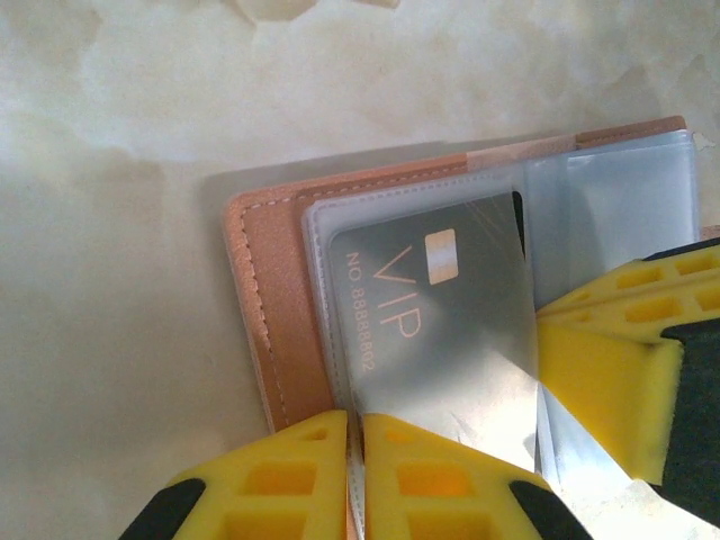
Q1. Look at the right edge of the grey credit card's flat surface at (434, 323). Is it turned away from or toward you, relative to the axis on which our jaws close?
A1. Away.

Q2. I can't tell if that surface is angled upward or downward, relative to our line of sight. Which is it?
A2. Down.

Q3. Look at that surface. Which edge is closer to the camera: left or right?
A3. Left.

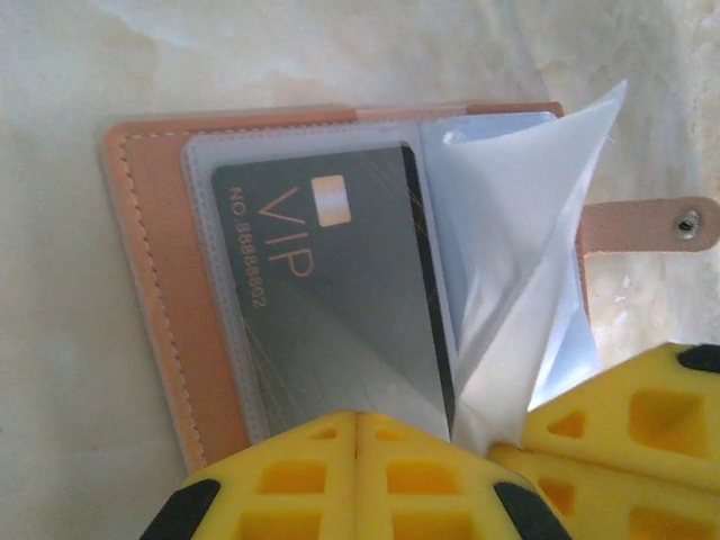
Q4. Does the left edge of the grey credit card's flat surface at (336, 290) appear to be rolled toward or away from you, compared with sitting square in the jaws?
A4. Toward.

